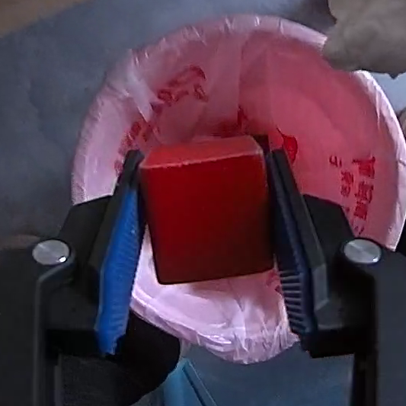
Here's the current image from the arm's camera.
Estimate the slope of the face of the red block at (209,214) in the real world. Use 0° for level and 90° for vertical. 16°
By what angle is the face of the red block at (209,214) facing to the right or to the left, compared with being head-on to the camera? To the right by 4°
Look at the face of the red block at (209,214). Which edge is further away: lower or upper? The lower edge
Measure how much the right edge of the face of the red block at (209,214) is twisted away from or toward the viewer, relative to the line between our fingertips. Away from the viewer by 3°
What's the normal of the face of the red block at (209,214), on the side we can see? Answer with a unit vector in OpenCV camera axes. [0.06, 0.29, -0.95]
